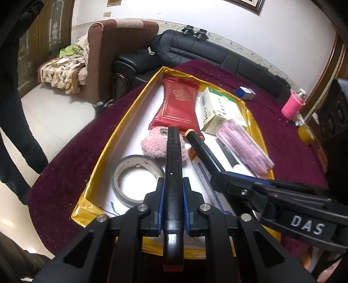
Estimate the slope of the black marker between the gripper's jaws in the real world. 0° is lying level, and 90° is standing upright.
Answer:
12 deg
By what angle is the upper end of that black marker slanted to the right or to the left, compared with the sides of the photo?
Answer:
0 deg
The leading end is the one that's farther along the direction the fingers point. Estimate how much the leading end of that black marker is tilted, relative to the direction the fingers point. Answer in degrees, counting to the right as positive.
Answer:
0
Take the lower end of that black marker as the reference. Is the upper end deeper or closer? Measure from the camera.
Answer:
deeper
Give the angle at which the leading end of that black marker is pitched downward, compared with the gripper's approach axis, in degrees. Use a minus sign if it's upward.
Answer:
-24
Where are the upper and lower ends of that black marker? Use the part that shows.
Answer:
(174, 126) and (173, 271)
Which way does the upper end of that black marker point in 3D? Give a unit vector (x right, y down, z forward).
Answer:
[0.00, -0.60, 0.80]
